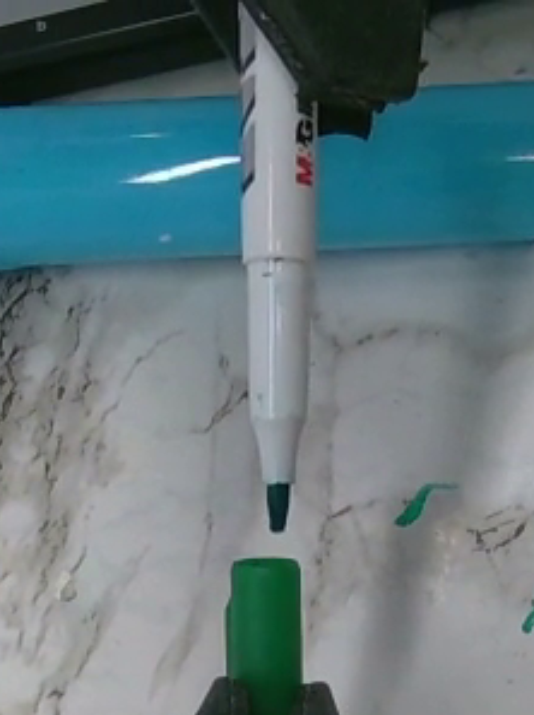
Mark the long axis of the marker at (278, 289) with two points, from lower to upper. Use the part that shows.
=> (280, 533) and (276, 8)
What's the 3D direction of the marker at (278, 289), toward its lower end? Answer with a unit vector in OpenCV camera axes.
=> (0.01, 1.00, -0.04)
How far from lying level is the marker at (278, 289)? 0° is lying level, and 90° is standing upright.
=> 22 deg.
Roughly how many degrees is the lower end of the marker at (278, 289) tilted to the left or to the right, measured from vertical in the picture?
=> Right by 1 deg.
